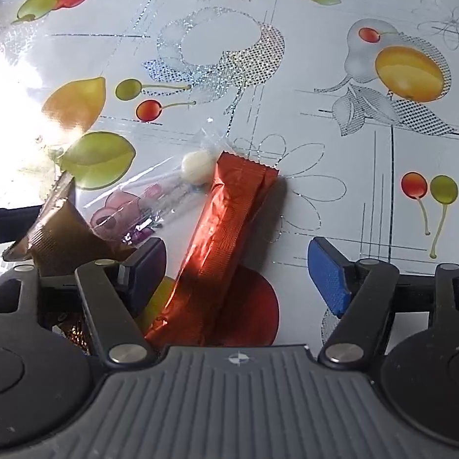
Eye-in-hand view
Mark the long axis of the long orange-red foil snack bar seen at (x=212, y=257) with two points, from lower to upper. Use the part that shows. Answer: (x=175, y=356) and (x=248, y=158)
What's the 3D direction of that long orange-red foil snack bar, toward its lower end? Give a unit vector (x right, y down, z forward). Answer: (-0.33, 0.92, -0.21)
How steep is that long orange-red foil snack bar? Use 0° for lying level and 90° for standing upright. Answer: 3 deg
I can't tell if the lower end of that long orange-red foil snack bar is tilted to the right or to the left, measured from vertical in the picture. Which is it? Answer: to the left
